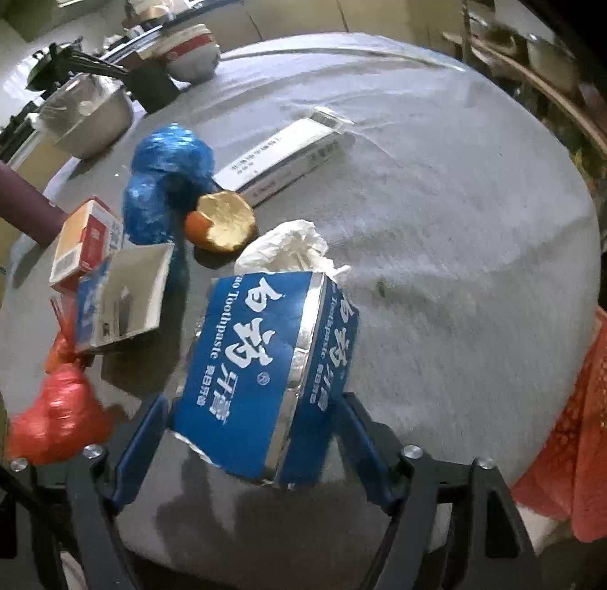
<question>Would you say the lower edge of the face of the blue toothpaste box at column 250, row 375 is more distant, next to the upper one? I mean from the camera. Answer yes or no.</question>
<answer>no</answer>
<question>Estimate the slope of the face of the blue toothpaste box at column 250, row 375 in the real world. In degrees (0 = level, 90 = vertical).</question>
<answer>5°</answer>
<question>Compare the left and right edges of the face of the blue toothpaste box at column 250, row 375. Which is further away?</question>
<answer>the left edge</answer>
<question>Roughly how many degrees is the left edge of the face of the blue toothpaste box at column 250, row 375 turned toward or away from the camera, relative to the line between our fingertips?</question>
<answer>away from the camera by 26°</answer>
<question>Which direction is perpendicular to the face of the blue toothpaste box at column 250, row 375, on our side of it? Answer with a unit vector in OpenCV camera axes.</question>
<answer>(-0.27, -0.42, -0.87)</answer>
